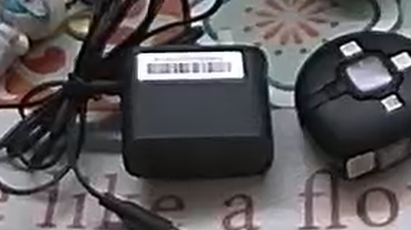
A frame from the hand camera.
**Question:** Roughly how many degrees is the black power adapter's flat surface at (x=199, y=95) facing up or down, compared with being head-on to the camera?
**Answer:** up by 32°

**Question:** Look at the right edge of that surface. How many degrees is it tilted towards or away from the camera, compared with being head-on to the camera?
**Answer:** 0°

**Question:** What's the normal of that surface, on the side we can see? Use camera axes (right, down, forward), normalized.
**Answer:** [0.00, -0.51, -0.86]

